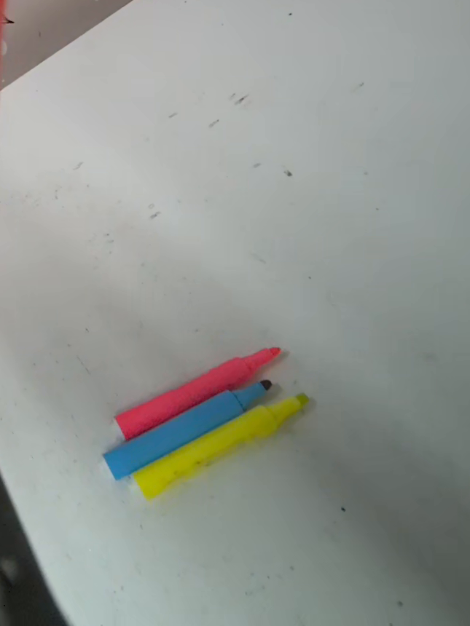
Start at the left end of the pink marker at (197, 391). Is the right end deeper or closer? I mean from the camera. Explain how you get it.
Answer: Ends: right (280, 350); left (120, 430)
Axis, left to right (right, down, forward): x=0.81, y=-0.48, z=0.33
Result: Deeper.
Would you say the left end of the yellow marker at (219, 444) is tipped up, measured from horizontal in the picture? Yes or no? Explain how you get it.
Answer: Ends: left (138, 487); right (307, 397)
Result: No.
